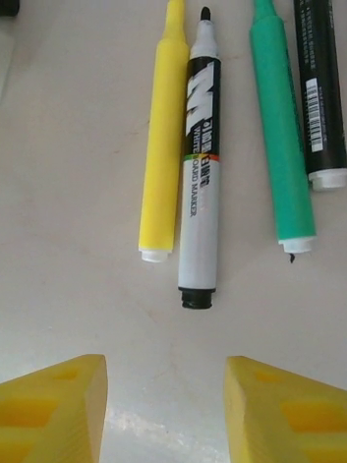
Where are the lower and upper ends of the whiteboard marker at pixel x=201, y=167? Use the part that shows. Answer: x=198, y=309 and x=204, y=7
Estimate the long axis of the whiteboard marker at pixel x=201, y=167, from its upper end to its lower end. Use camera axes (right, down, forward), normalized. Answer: [-0.02, 1.00, -0.01]
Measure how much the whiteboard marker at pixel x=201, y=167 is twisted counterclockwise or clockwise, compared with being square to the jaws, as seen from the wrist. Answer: 1 deg clockwise.
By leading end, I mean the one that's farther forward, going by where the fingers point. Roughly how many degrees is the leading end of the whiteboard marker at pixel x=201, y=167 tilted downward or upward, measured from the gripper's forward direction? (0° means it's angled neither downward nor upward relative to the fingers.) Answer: 63 deg upward.
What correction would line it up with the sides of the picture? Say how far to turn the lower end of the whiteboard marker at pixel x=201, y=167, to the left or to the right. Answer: Turn it 1 deg to the right.
